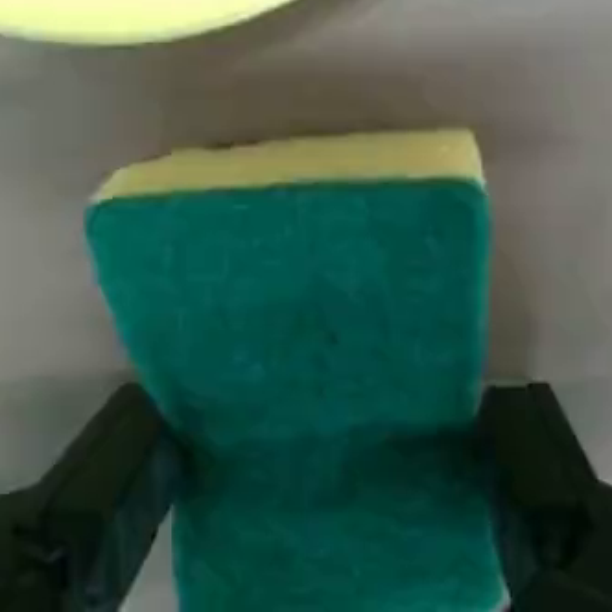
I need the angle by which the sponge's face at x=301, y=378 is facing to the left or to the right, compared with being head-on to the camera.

Left by 7°.

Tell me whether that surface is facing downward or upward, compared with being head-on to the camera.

Down.

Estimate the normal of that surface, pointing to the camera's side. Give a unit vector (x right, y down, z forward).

(-0.10, 0.48, -0.87)

